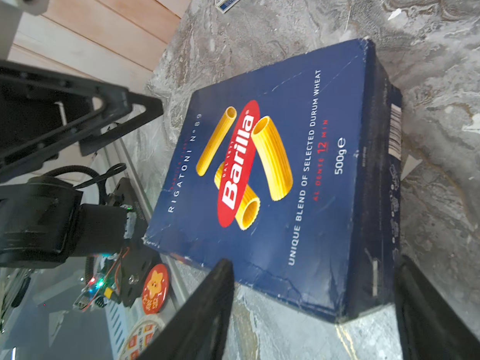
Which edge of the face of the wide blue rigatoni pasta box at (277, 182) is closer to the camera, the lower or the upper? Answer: lower
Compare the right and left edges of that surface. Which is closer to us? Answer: right
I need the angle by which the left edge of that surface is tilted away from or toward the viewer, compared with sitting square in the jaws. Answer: 37° away
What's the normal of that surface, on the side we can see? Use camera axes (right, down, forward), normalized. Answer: x=-0.76, y=-0.23, z=-0.61
